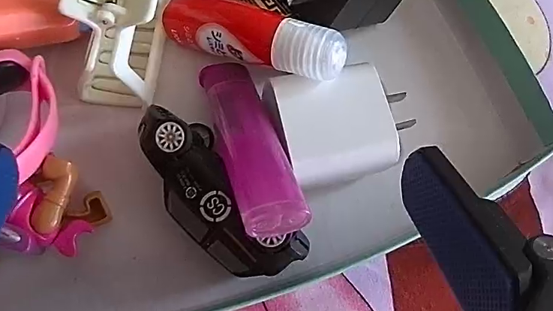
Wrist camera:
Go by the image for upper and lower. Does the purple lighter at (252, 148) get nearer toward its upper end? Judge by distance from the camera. No
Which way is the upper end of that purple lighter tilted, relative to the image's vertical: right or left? Left
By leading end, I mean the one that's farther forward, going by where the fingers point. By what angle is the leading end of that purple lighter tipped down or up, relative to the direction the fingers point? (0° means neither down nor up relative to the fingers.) 12° up
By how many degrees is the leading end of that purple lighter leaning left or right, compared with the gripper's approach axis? 9° left
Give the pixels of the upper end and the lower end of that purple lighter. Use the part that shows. (221, 60) and (283, 235)
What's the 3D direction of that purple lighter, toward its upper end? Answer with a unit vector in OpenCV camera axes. x=-0.28, y=-0.69, z=0.67
